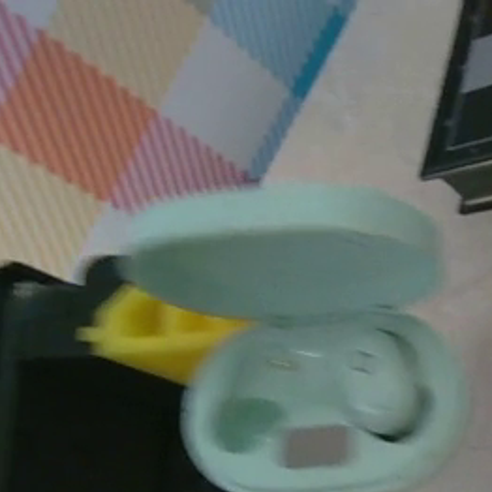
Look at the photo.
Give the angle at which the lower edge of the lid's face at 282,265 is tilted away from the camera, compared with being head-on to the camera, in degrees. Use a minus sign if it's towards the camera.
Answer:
63
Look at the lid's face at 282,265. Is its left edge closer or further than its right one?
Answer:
Further.
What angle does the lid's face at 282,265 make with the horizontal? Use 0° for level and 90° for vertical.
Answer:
84 deg.
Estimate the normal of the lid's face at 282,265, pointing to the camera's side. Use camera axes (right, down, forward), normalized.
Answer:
[-0.09, 0.88, -0.46]
